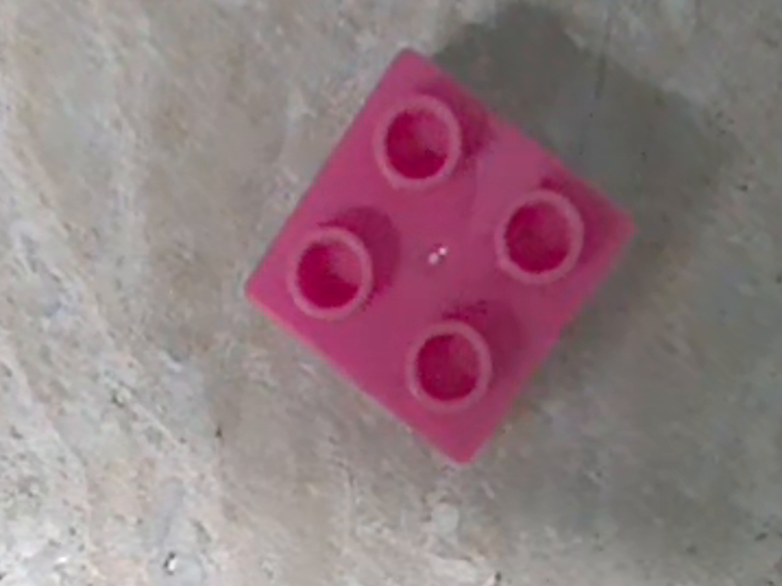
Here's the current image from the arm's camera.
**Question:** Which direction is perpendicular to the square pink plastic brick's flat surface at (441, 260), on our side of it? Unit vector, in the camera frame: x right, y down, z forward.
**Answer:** (0.00, 0.04, -1.00)

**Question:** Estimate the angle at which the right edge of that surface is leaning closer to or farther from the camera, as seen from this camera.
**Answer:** Farther by 2°

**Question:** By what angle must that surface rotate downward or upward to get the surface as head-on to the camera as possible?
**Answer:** Turn it up by 1°

